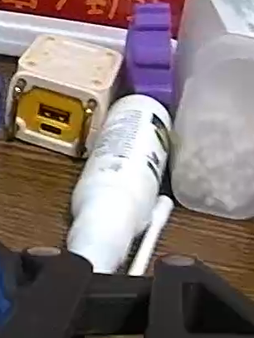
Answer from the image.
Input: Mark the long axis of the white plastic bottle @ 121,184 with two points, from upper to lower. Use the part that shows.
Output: 146,96 and 92,270
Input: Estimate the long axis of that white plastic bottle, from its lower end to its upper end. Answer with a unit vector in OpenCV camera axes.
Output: (0.19, -0.64, 0.74)
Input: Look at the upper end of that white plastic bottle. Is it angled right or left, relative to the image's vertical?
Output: Right.
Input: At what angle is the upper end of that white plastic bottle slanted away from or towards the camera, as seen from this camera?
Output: Away by 48 degrees.
